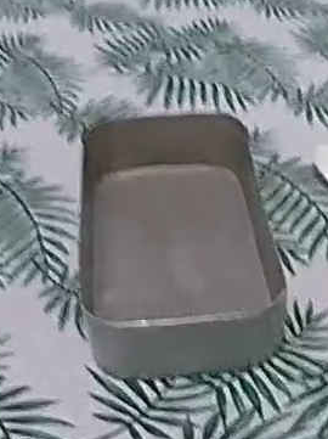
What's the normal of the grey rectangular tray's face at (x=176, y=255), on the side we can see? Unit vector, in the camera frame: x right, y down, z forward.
x=-0.06, y=-0.73, z=-0.68
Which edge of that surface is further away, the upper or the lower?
Upper
